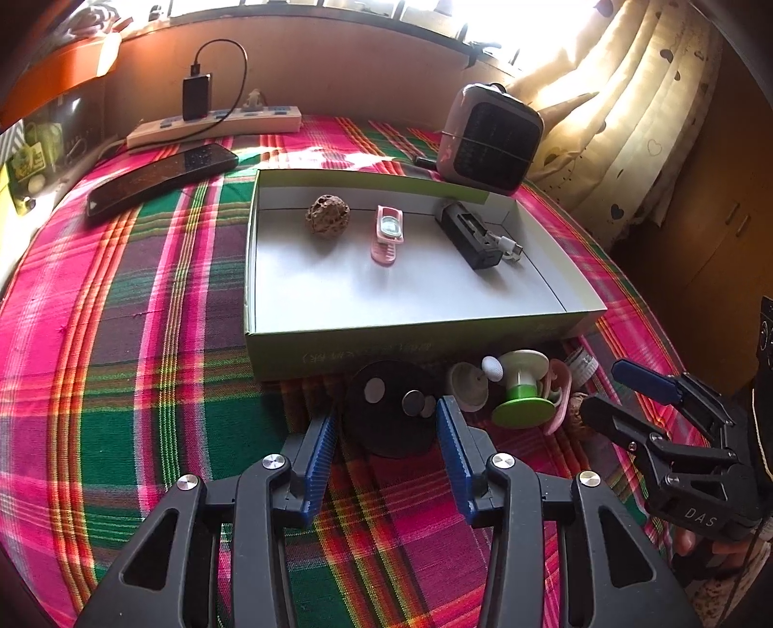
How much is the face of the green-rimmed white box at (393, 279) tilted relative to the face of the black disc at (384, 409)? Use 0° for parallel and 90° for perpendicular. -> 24°
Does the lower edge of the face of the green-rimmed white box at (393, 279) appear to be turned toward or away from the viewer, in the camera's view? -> Toward the viewer
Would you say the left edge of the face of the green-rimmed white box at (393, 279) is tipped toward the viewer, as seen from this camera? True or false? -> True
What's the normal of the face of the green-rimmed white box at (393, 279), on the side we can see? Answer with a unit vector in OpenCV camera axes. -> x=0.26, y=-0.62, z=-0.74
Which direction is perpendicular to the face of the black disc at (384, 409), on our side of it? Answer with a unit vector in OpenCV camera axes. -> x=0.32, y=-0.25, z=-0.91
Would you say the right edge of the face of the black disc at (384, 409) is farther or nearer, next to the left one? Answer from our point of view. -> Farther
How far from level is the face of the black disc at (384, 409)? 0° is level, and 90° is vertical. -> 24°
